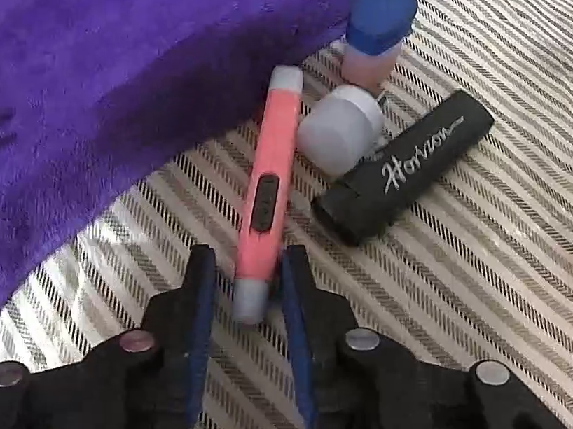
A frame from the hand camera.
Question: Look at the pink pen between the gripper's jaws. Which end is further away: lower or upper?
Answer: the upper end

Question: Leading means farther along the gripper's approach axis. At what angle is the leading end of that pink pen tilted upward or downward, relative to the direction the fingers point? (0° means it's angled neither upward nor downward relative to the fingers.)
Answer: 47° upward

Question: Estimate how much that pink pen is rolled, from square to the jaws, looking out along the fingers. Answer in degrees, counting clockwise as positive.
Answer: 13

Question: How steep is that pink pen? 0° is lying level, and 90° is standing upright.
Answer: 4°

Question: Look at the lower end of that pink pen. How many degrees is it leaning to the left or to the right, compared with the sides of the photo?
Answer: 9° to the left

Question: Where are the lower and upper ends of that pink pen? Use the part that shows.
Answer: (245, 323) and (287, 66)

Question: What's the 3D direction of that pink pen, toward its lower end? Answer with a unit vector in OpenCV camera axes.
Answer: [-0.13, 0.93, -0.33]

